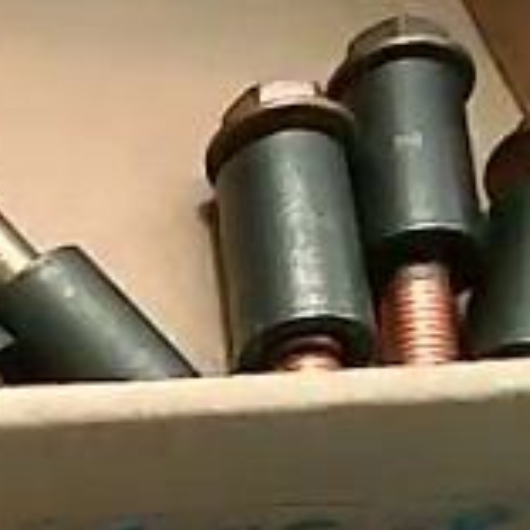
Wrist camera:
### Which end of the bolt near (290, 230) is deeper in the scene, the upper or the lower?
The upper end.

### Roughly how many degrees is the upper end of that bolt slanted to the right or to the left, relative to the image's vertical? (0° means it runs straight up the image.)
To the left by 7 degrees.

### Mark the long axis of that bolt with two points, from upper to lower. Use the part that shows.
(272, 80) and (307, 375)

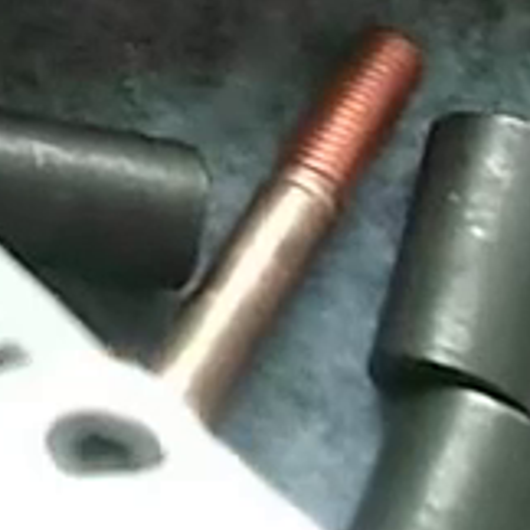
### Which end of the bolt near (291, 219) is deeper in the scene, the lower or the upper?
The upper end.

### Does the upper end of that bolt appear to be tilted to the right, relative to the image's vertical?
Yes.

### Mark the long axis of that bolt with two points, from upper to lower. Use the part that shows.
(405, 35) and (176, 403)

